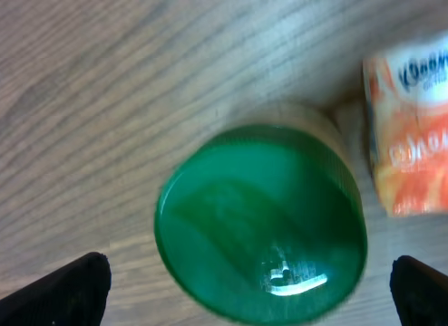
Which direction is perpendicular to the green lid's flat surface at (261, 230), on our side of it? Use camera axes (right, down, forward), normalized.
(-0.29, 0.27, -0.92)

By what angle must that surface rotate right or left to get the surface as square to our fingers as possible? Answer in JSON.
{"turn": "right", "degrees": 11}

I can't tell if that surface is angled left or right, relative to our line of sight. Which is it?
Left

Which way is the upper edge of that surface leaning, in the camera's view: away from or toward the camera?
Toward

